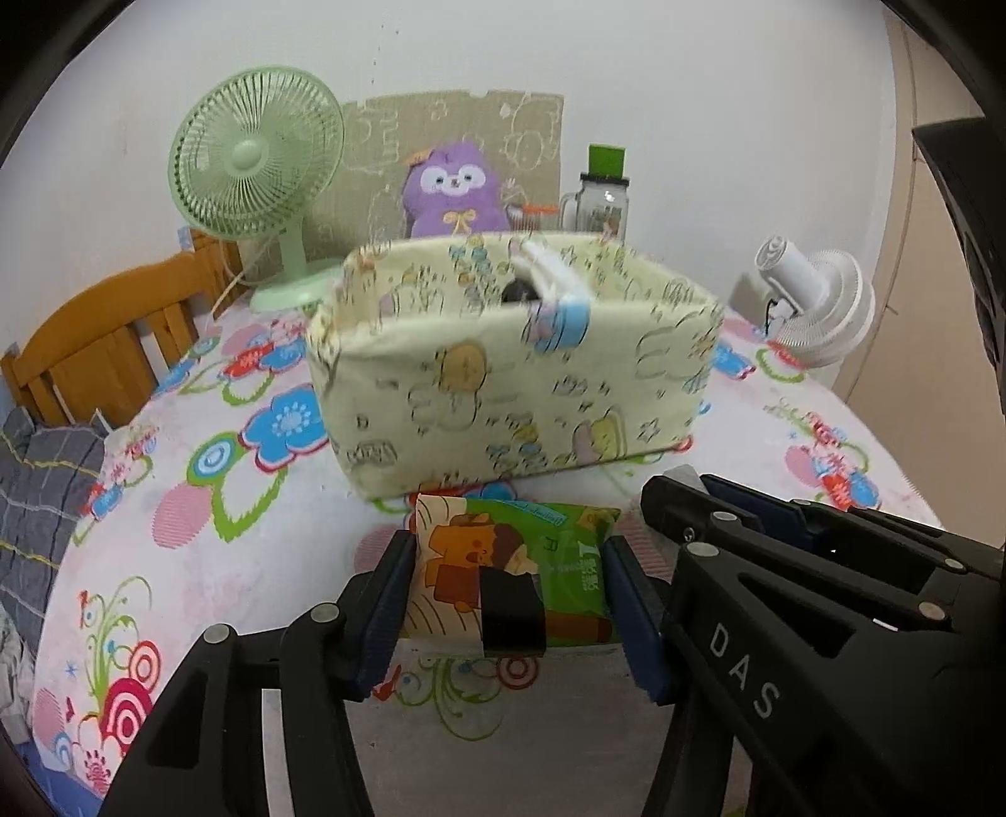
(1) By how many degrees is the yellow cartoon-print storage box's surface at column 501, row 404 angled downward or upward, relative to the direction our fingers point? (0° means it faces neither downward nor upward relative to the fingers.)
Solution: Downward by 28 degrees
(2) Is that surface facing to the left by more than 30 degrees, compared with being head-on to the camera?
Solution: No
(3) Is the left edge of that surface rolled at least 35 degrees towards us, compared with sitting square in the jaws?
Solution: No
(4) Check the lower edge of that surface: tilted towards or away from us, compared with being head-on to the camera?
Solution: Away from us
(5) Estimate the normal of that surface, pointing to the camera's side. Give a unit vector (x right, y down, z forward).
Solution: [0.24, 0.61, -0.75]
